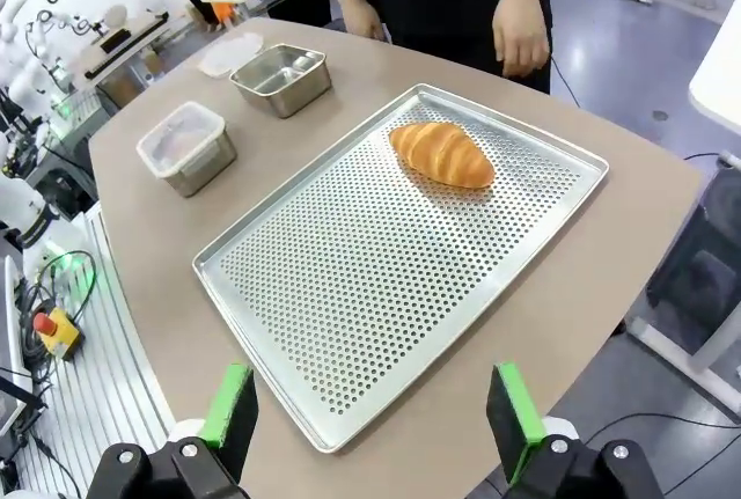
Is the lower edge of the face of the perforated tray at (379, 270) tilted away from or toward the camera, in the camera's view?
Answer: toward
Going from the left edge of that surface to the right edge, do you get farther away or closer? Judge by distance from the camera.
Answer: closer
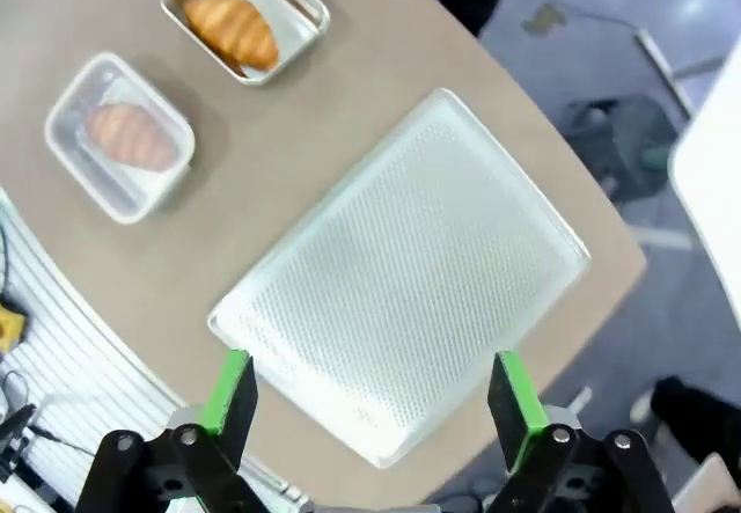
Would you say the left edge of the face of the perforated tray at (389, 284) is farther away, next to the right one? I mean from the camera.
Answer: nope
